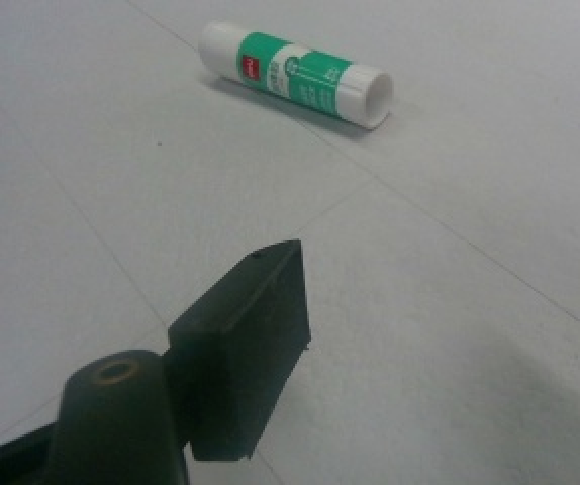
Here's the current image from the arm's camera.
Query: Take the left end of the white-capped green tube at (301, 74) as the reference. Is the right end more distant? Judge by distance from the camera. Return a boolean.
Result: false
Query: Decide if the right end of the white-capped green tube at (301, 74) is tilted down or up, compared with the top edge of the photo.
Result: down
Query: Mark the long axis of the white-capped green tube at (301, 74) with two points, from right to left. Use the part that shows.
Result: (390, 103) and (200, 40)
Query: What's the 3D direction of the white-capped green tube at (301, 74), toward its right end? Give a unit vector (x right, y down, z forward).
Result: [0.76, 0.38, -0.53]
